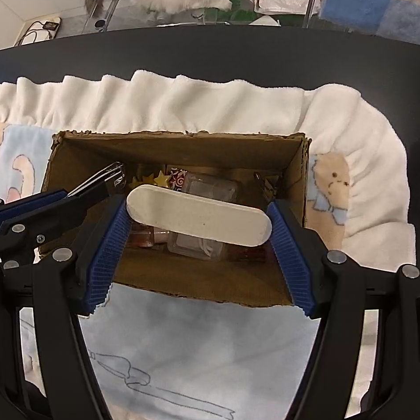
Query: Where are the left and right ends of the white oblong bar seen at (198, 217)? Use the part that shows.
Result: (127, 198) and (271, 232)
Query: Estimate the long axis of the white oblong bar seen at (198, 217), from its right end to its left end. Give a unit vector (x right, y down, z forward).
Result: [-0.97, -0.23, -0.07]
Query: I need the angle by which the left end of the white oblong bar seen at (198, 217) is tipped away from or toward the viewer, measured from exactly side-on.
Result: toward by 2 degrees
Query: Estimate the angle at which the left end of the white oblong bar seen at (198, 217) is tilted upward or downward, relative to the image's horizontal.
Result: up by 14 degrees
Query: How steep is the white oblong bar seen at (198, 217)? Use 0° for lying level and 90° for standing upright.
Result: 14 degrees
